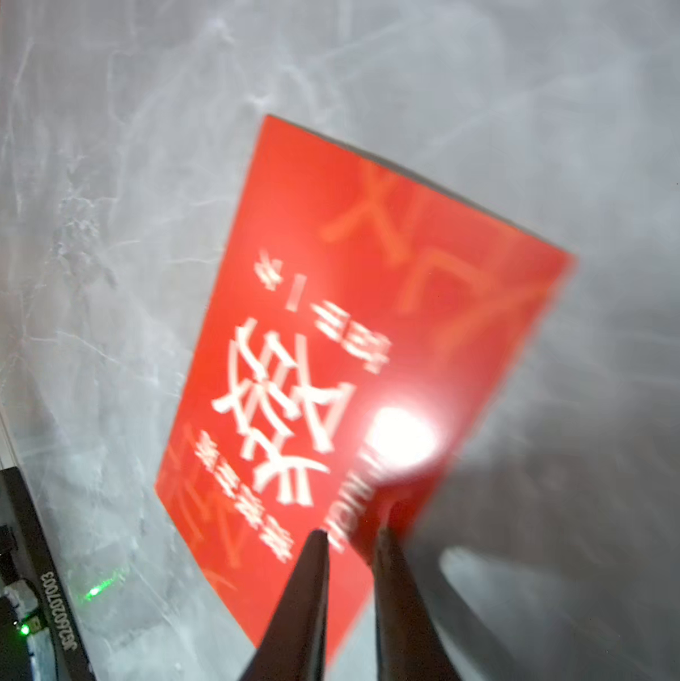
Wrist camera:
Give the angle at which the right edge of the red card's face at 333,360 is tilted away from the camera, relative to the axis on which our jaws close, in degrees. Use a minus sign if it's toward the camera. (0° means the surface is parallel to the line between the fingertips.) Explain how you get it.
Normal (right, down, forward): x=-0.57, y=0.07, z=-0.82
Line between the fingertips: x=1.00, y=0.01, z=-0.03
Result: -33
